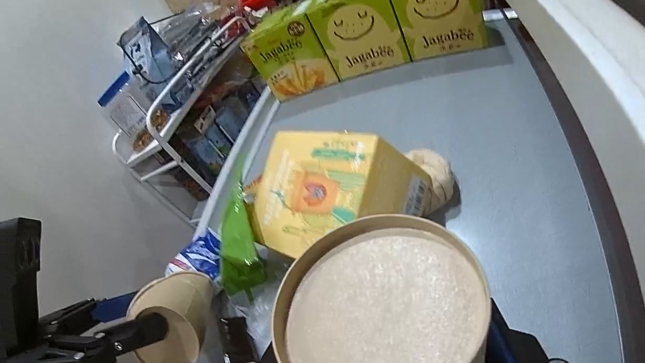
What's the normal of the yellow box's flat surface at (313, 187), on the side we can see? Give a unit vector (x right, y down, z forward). [-0.63, -0.27, -0.73]
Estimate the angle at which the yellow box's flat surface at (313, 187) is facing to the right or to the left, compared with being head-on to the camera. Left by 43°
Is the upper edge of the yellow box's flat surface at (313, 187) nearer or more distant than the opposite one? More distant
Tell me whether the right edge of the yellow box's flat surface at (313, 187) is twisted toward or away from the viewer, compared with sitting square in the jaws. Toward
